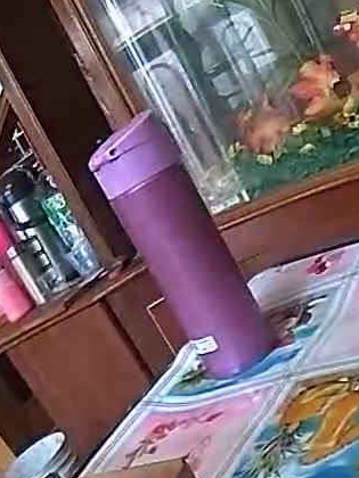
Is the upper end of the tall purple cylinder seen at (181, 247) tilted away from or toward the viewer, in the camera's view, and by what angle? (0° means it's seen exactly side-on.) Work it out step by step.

Ends: upper (116, 127); lower (248, 368)
Axis, lower to upper (right, down, forward): (-0.48, -0.87, -0.12)
Result: 8° toward the viewer

